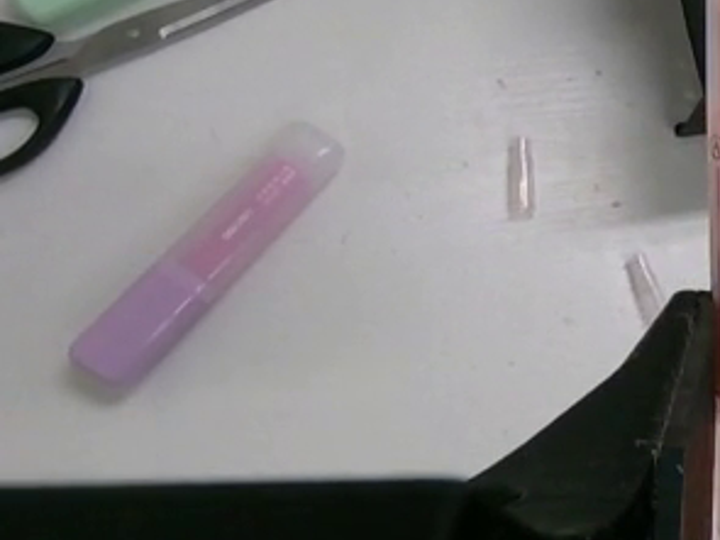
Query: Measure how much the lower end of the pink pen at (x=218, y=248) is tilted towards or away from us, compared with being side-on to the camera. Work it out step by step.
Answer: Ends: lower (x=95, y=375); upper (x=327, y=135)
Axis, upper to lower (right, down, forward): [-0.61, 0.77, -0.18]
Result: 7 deg towards us
